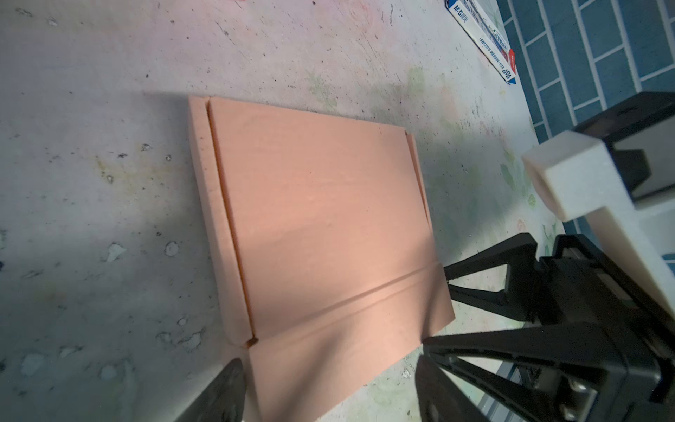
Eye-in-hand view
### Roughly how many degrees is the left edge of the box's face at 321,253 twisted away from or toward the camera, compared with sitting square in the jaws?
32° toward.

